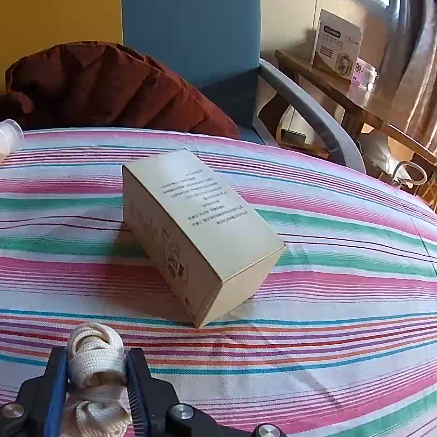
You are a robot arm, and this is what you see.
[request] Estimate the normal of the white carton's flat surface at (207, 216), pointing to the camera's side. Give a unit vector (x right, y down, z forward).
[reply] x=0.26, y=-0.70, z=-0.67
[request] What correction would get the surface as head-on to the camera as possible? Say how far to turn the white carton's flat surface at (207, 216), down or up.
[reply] Turn it 46° down
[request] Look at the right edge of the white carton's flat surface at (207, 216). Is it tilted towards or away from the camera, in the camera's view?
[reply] Away
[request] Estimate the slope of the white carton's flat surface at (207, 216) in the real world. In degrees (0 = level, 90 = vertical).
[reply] 1°
